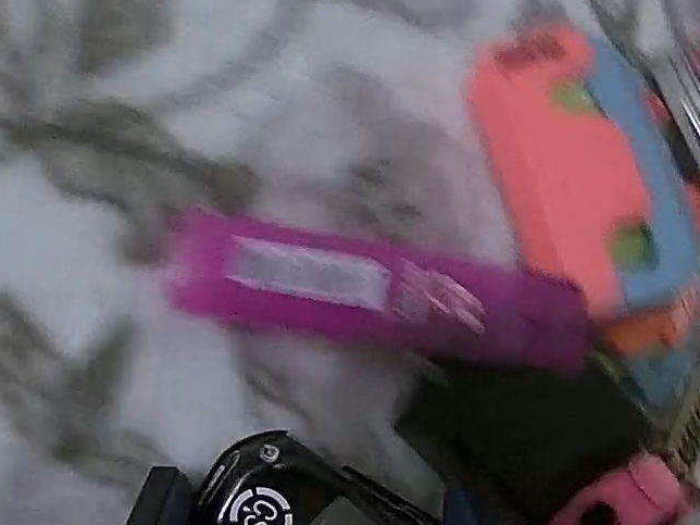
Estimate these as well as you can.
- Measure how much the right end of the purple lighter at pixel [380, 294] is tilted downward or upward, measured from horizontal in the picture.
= Downward by 11 deg
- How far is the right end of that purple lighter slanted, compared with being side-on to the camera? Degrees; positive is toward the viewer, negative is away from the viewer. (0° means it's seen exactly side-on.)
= -7
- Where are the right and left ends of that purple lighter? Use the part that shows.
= [590, 335] and [169, 255]
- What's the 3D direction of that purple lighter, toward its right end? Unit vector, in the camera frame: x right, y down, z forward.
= [0.98, 0.18, 0.06]
